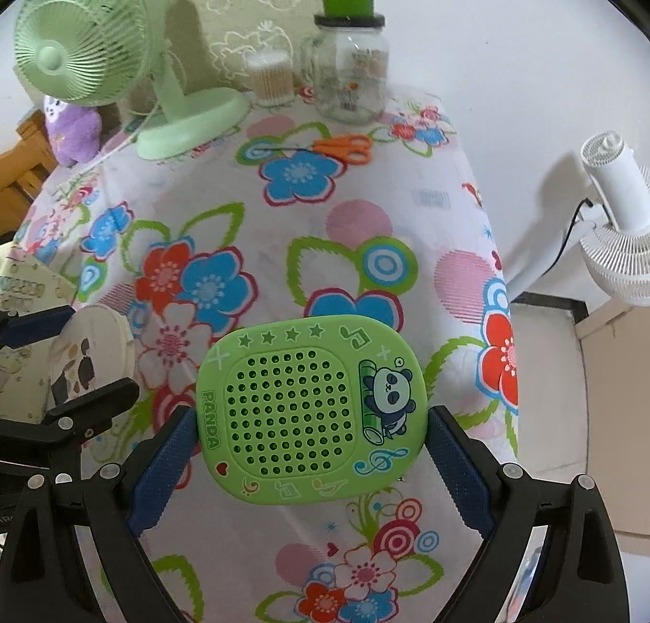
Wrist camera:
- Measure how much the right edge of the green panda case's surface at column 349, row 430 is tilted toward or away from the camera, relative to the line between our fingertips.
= 2° toward
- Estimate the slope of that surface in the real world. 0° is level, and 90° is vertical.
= 6°
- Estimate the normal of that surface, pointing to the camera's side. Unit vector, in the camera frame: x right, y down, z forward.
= x=0.01, y=-0.31, z=-0.95
